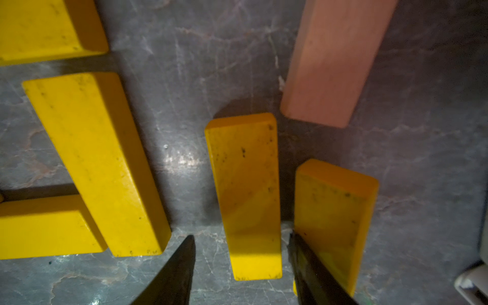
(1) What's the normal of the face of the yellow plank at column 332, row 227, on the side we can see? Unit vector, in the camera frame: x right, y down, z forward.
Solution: (-0.74, 0.30, -0.60)
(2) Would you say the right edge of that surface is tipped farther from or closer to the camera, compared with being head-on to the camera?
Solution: Closer
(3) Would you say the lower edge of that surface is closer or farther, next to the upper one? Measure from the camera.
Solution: Farther
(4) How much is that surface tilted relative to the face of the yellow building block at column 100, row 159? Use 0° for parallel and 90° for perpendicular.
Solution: 46 degrees
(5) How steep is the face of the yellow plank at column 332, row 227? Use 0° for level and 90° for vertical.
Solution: 48 degrees
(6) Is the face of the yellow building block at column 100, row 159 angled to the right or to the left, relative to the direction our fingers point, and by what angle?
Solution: Left by 2 degrees
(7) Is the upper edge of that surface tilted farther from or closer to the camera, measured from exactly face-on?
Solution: Closer
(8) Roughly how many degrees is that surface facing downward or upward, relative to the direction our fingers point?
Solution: Up by 4 degrees
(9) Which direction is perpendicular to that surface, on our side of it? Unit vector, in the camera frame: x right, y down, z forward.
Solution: (-0.03, 0.39, -0.92)
